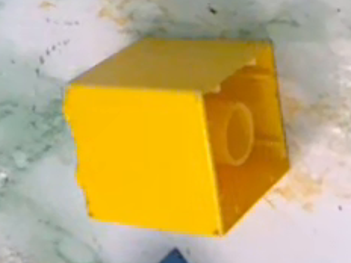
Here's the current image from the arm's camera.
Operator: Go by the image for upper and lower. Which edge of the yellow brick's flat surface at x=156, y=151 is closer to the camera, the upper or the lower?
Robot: upper
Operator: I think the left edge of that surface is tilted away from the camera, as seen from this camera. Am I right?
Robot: yes
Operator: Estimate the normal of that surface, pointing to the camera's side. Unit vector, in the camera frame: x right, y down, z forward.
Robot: [-0.54, 0.38, -0.75]
